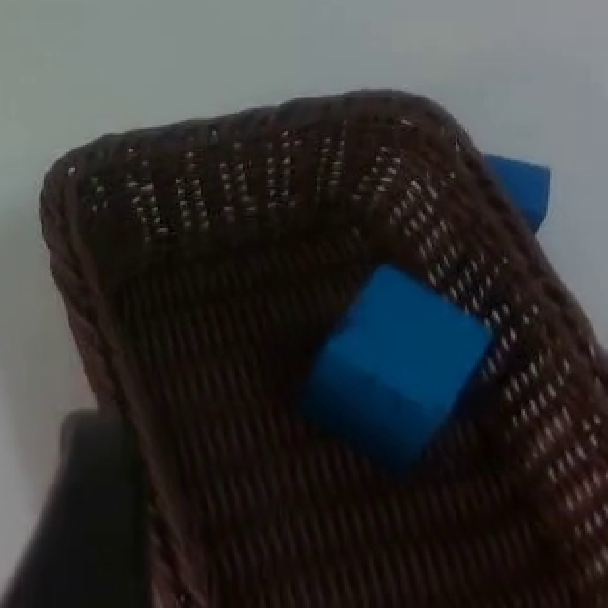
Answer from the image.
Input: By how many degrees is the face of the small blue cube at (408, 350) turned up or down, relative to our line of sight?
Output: 31 deg up.
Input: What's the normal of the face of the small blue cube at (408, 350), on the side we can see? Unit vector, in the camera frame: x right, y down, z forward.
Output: [0.22, -0.53, -0.82]
